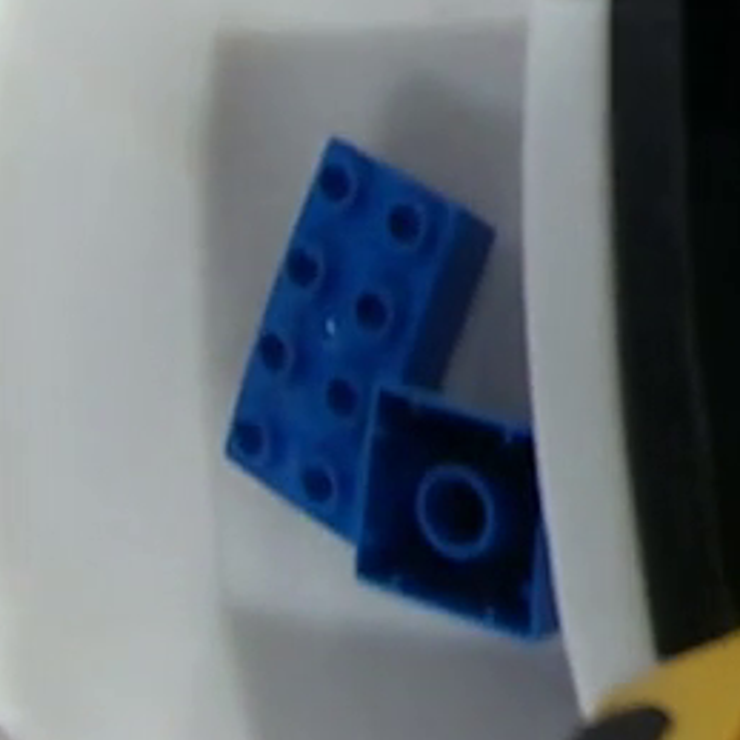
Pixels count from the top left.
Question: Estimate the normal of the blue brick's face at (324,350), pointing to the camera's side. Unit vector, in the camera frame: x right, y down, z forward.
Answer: x=-0.43, y=-0.11, z=-0.90

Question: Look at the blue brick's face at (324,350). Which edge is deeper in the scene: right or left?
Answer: Left

